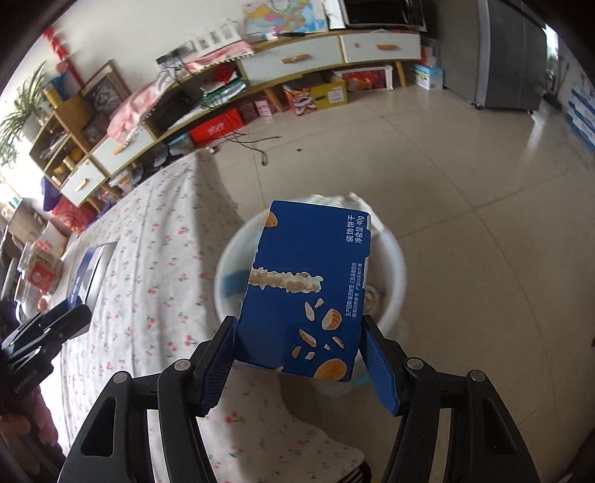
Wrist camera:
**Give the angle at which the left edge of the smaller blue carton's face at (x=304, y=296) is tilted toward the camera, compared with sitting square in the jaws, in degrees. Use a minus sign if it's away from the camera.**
-6

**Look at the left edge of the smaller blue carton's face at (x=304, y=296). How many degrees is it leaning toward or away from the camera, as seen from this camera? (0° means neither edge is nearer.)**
4 degrees away.

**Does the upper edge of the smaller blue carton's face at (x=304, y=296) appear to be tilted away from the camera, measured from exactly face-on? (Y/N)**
Y

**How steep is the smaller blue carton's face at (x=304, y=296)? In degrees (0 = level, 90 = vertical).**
13 degrees.

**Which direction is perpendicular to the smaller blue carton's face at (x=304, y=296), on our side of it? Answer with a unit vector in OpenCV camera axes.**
x=-0.10, y=-0.39, z=-0.92

